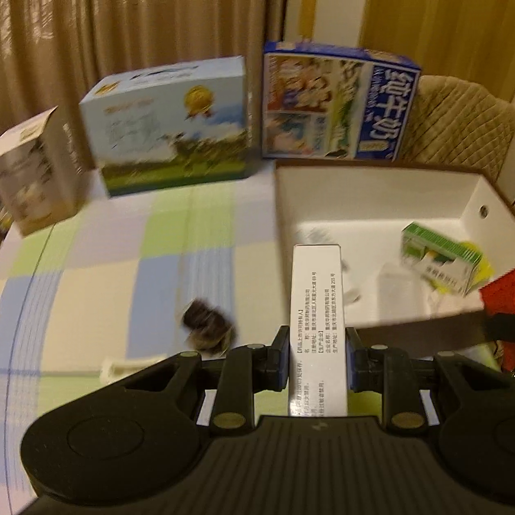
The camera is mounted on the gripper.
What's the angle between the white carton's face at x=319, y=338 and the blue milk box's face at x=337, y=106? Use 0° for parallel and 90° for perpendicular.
81 deg

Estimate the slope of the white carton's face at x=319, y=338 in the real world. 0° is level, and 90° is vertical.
10 deg

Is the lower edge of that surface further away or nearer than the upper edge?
nearer

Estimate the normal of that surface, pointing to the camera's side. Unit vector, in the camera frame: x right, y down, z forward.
[-0.14, -0.52, -0.84]

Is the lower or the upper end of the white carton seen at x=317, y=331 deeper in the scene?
the upper end

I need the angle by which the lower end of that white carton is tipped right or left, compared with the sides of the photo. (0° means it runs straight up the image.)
right by 3 deg

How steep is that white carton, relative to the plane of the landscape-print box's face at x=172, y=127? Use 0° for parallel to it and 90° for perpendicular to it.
76 deg

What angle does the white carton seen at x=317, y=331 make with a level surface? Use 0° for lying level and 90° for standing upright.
8 deg

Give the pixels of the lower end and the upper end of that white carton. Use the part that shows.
x=321, y=417 and x=313, y=244

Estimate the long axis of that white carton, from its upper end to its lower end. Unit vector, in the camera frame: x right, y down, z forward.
[-0.06, 0.85, -0.52]

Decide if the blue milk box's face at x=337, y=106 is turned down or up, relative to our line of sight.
down

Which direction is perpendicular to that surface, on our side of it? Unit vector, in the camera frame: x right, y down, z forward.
[-0.04, 0.76, -0.64]

